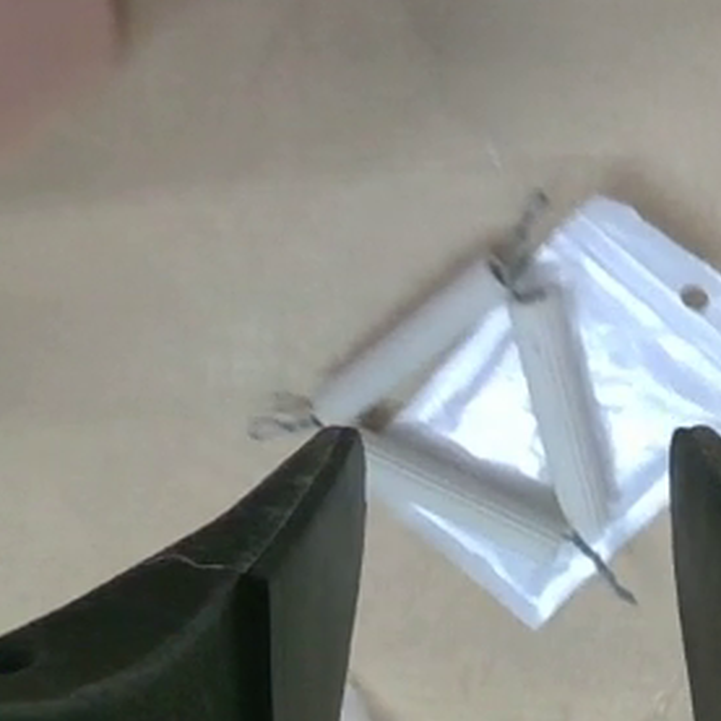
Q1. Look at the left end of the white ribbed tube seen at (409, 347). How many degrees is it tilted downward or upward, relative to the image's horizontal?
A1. Downward by 38 degrees.

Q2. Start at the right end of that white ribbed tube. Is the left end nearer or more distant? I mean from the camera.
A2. More distant.

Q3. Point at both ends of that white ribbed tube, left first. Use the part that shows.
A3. (317, 419) and (500, 276)

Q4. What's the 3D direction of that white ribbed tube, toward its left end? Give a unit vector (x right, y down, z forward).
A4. [-0.69, 0.55, 0.47]

